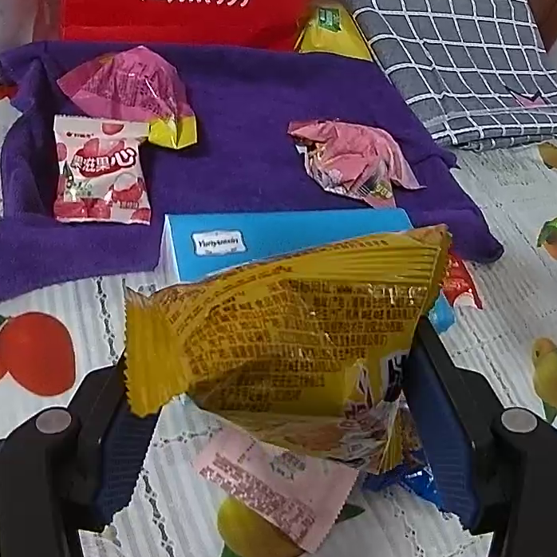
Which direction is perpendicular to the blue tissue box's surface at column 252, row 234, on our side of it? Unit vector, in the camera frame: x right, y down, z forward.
(0.24, -0.58, -0.78)
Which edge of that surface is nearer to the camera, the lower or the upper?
the lower edge
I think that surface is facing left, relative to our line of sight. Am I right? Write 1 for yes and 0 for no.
0
